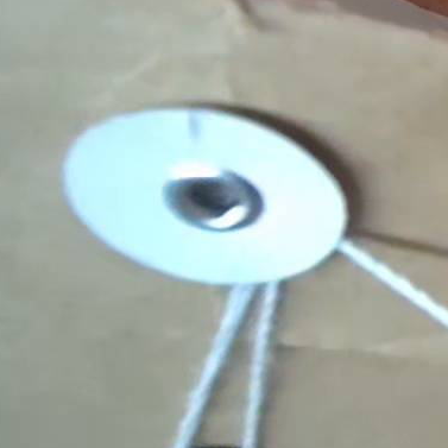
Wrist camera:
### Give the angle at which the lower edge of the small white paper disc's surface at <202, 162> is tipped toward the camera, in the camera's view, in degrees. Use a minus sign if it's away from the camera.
-48

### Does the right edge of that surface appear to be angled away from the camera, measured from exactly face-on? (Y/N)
N

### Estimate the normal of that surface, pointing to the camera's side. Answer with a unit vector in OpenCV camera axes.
(-0.28, 0.75, -0.60)

